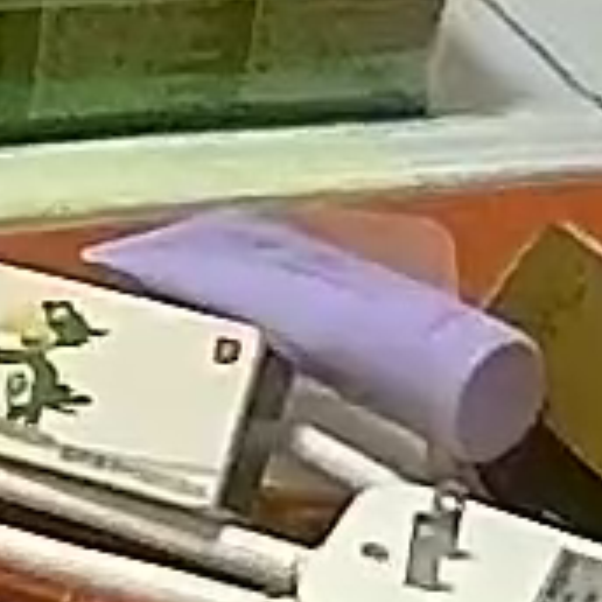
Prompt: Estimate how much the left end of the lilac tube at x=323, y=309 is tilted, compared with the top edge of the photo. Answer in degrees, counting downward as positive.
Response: -25

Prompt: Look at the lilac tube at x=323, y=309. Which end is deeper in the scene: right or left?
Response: Left.

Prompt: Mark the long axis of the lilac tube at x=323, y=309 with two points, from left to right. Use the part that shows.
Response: x=104, y=211 and x=540, y=412

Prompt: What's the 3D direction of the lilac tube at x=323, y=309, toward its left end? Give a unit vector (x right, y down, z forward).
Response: x=-0.67, y=-0.31, z=0.67

